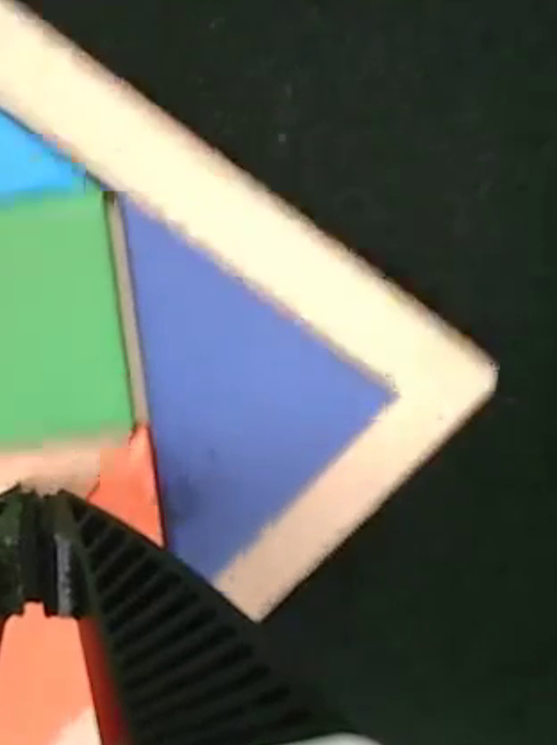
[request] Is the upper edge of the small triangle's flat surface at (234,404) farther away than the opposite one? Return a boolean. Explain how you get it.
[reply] Normal (right, down, forward): x=0.18, y=0.31, z=-0.93
Result: false
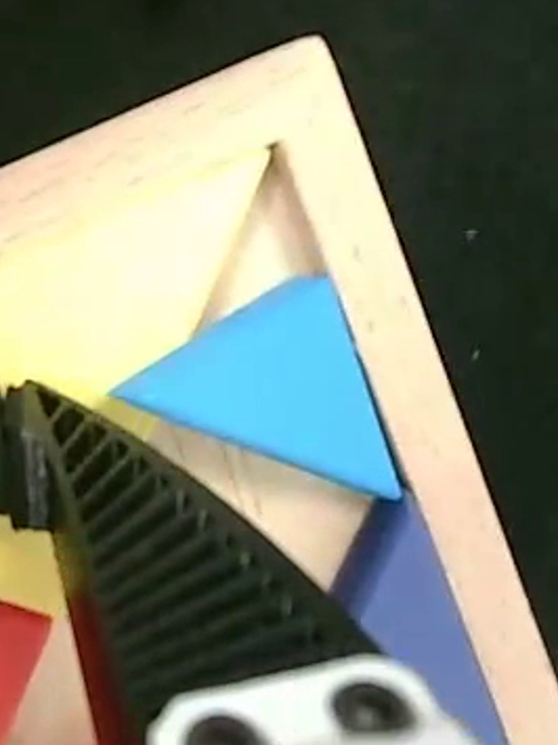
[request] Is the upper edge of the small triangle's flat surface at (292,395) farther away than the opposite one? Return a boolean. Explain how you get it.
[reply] Normal (right, down, forward): x=0.36, y=0.23, z=-0.90
Result: false
